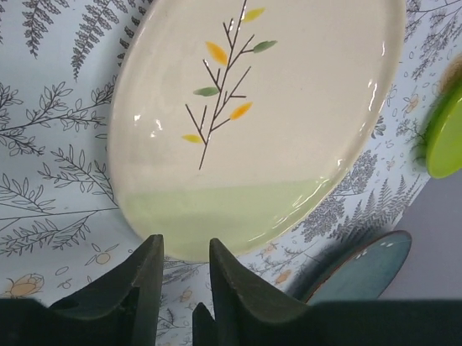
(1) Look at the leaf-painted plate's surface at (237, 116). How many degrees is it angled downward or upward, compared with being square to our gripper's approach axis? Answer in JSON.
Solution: {"direction": "up", "degrees": 9}
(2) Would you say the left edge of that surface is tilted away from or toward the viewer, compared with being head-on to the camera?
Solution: toward
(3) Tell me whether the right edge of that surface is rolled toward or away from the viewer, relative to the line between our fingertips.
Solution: away
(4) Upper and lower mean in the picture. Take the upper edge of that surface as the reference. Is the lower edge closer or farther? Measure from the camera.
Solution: farther
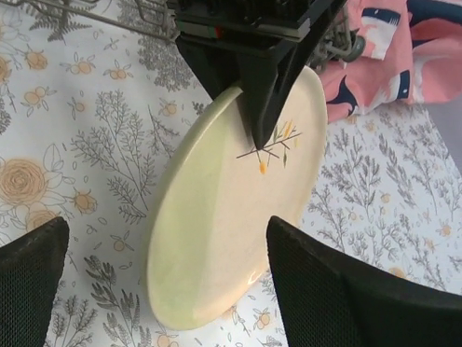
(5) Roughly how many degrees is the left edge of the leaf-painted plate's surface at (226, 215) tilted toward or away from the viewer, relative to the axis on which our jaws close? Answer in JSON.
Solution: {"direction": "toward", "degrees": 44}
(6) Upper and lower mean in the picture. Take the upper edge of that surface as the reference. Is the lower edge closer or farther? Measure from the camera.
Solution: farther
